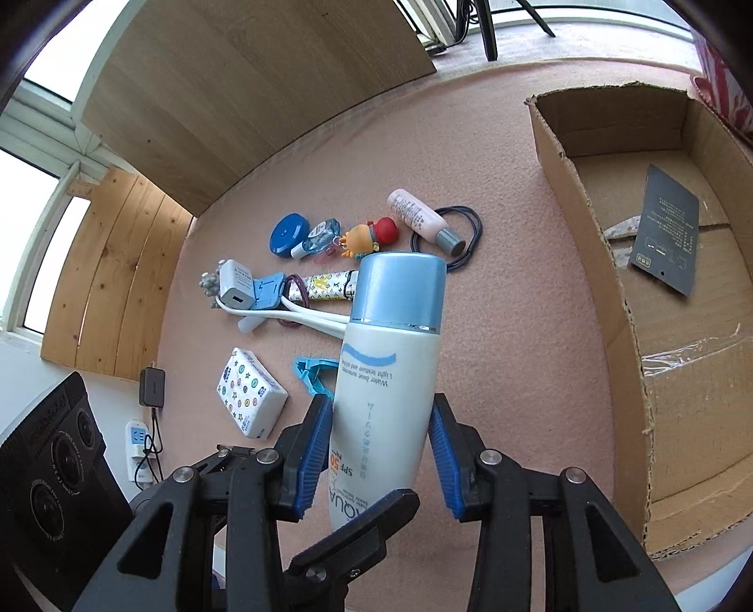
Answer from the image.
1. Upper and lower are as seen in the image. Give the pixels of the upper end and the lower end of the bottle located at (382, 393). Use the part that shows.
(409, 250) and (353, 533)
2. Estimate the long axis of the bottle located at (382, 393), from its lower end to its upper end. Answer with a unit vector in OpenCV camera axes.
[0.18, -0.98, -0.01]
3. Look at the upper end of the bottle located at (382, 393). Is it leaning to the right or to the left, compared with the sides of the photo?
Right.
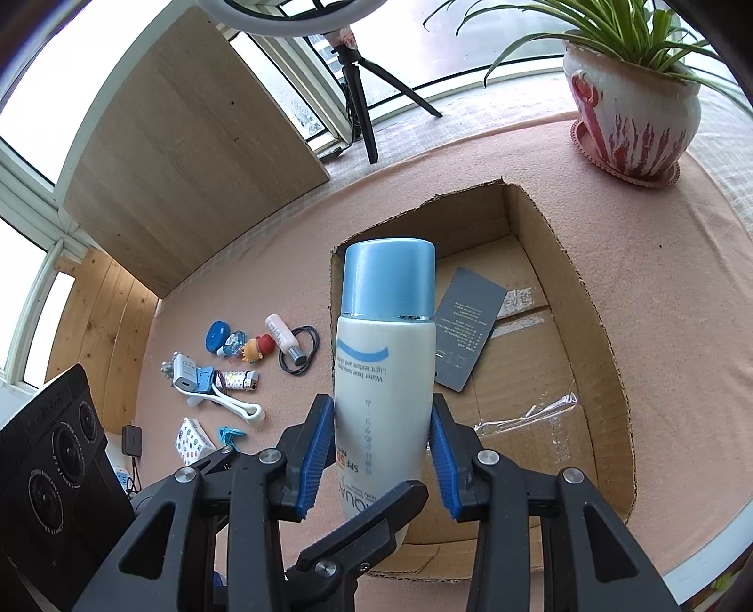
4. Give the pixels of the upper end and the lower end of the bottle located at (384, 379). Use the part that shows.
(395, 237) and (372, 521)
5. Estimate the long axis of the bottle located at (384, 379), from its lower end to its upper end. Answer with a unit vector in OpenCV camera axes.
[0.07, -1.00, -0.01]
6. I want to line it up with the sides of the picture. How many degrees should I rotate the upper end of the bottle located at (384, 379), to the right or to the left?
Turn it 5° left.
